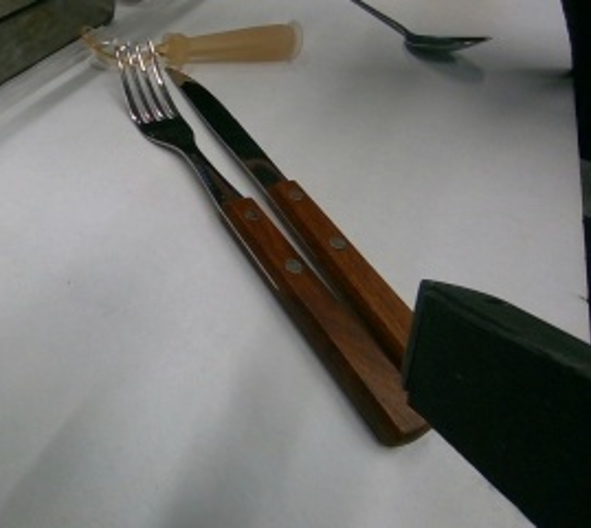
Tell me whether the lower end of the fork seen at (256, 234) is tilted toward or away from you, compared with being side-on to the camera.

toward

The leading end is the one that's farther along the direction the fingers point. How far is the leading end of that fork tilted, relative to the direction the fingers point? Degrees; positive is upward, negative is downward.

30

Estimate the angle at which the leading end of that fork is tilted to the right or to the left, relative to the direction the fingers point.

25 degrees left

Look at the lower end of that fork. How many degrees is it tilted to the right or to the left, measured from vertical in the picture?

39 degrees right

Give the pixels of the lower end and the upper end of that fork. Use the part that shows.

(418, 436) and (111, 55)

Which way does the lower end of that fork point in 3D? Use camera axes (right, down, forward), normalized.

x=0.55, y=0.70, z=-0.45

